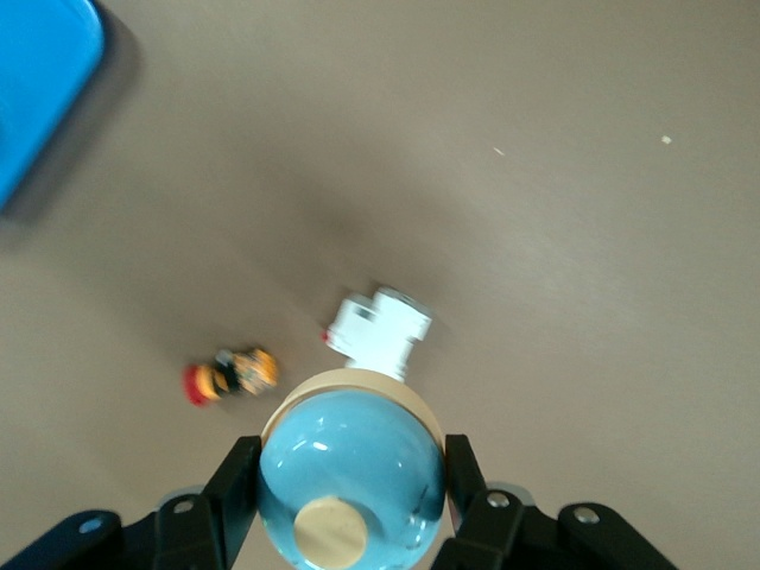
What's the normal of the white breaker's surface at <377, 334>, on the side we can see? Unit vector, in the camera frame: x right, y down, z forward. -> (-0.15, 0.14, -0.98)
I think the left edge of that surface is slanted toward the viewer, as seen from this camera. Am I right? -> no
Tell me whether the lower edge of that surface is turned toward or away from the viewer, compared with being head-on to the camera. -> away from the viewer
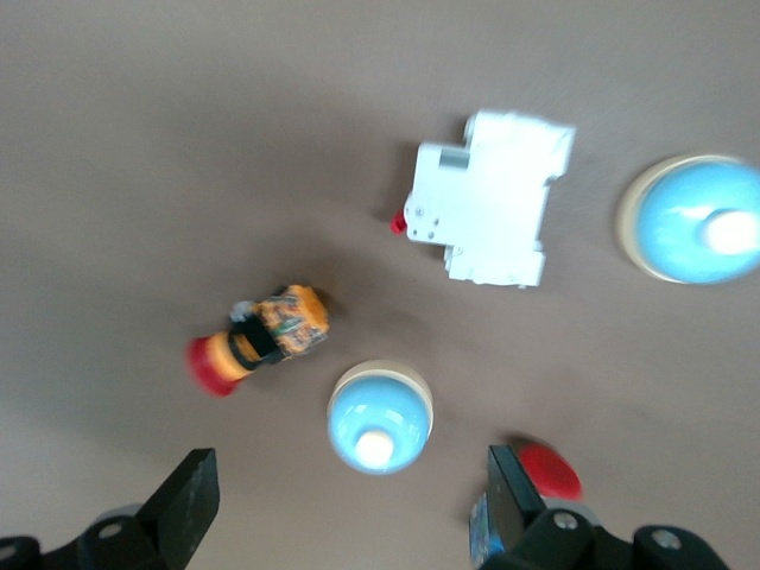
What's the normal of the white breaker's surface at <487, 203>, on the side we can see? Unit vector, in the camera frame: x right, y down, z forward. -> (-0.10, 0.30, -0.95)
